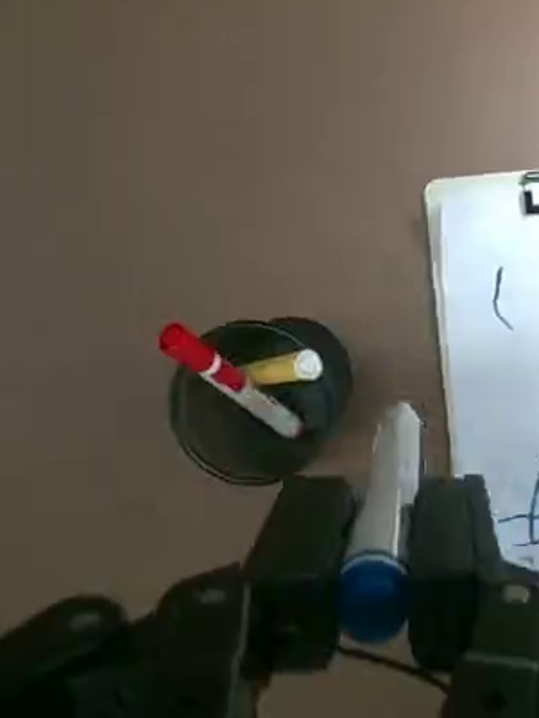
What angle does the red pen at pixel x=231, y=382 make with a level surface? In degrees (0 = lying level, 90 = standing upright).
51 degrees

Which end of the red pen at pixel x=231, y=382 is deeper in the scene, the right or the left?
Right

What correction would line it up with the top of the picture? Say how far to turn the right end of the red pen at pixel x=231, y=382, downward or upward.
Turn it 37 degrees up

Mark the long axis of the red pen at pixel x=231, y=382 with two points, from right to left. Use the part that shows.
x=298, y=433 and x=162, y=330

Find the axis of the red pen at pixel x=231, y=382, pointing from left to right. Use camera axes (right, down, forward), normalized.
x=0.51, y=0.46, z=0.73

